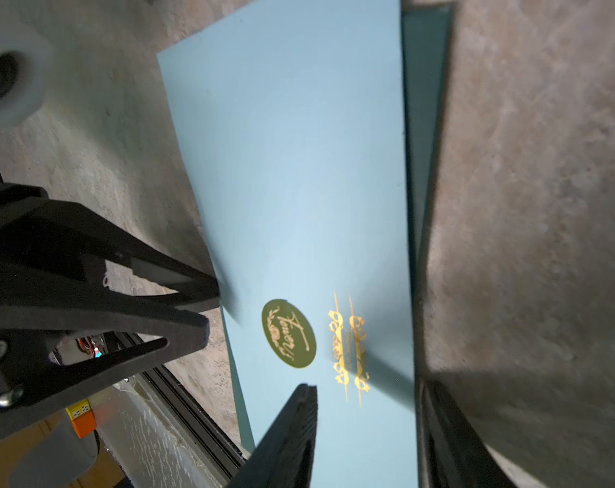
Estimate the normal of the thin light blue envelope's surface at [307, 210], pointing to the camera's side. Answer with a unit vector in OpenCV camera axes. [-0.65, 0.31, -0.70]
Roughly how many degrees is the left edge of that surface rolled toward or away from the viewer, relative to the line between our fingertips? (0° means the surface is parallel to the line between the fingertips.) 29 degrees away
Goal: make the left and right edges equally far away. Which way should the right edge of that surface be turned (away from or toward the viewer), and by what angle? turn it 42 degrees away from the viewer
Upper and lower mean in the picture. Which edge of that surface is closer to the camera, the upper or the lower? upper
